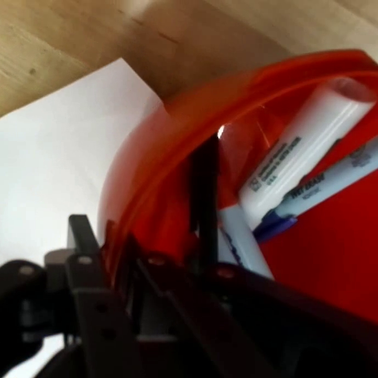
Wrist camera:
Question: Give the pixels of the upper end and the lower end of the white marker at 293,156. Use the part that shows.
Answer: 355,80 and 239,220

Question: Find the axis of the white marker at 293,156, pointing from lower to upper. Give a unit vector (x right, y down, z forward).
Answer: (0.41, -0.70, -0.59)

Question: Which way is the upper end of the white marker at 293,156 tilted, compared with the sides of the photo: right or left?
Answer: right

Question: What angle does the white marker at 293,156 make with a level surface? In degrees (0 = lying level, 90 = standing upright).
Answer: 14 deg

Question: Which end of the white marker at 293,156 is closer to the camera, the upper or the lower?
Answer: the upper end

